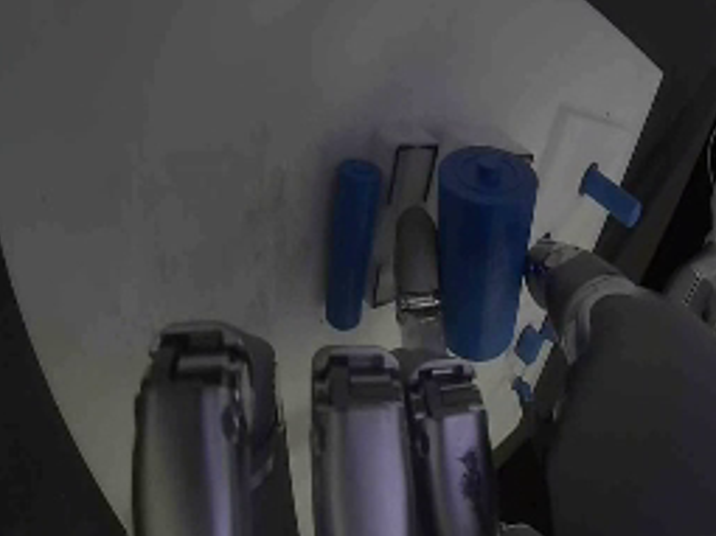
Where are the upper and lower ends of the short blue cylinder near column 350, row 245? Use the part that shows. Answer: column 361, row 160 and column 342, row 330
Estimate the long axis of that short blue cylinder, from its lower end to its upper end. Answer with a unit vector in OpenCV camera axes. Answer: [0.13, -0.89, -0.43]
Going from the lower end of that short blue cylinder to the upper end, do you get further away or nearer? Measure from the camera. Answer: nearer
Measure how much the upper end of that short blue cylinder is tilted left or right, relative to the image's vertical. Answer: right by 6 degrees
